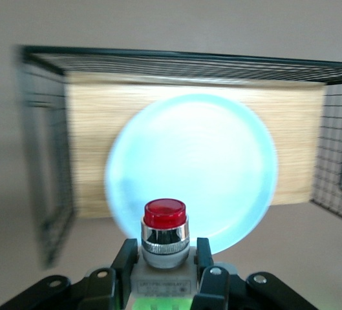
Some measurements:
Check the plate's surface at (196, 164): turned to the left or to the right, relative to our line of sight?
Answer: Right.
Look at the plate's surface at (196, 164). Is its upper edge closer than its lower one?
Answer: Yes.
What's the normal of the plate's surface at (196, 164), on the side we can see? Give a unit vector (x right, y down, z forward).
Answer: x=0.15, y=0.21, z=-0.97
